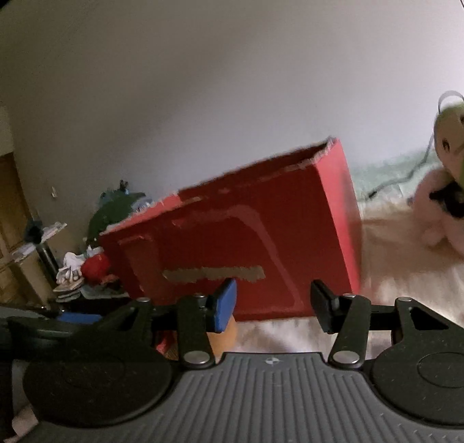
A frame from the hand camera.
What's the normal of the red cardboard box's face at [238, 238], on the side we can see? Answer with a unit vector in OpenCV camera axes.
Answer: [-0.43, 0.39, -0.81]
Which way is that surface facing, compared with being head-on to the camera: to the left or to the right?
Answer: Left.
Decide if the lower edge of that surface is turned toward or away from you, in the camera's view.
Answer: Away.
